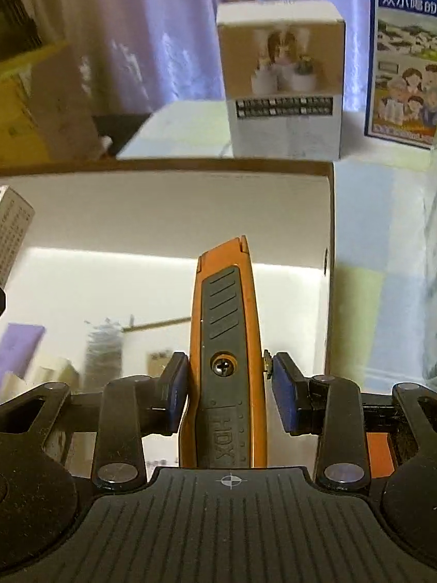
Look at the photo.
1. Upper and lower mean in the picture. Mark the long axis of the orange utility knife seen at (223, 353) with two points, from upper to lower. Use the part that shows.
(224, 235) and (224, 469)
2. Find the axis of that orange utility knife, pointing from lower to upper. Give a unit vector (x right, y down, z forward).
x=0.01, y=-0.72, z=0.69
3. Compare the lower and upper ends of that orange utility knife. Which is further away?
the upper end
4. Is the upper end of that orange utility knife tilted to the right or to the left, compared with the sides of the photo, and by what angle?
0°
